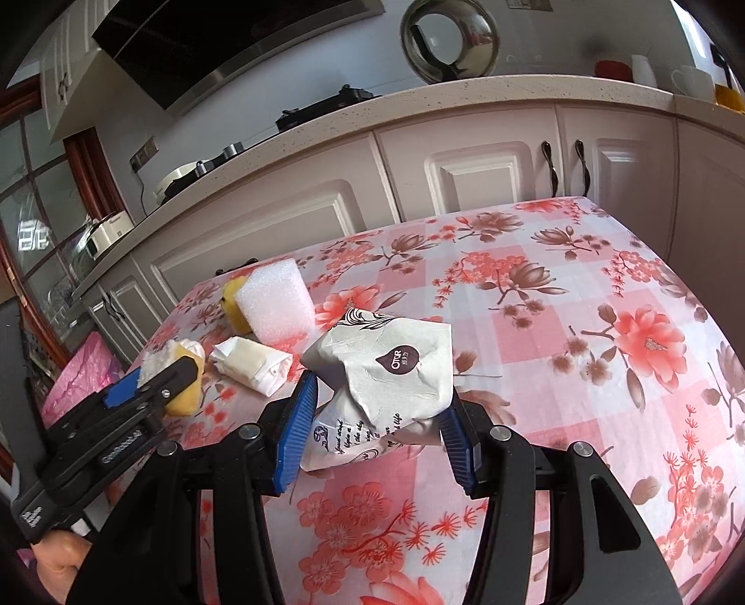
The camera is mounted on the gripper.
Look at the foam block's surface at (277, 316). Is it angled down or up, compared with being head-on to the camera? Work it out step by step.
Normal (right, down, forward): [0.21, 0.51, -0.84]
Result: down

